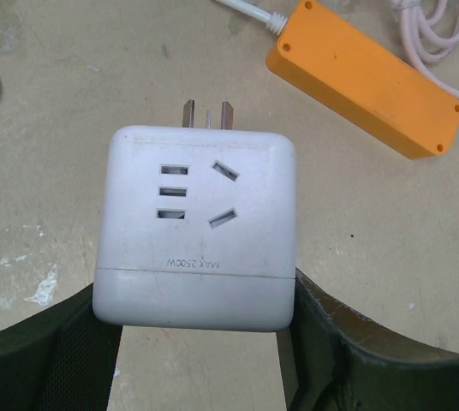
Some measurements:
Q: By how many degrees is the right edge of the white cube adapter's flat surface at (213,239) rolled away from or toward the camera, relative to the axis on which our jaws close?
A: 1 deg away from the camera
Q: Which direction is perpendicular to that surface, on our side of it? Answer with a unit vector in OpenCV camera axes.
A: x=0.04, y=-0.19, z=-0.98
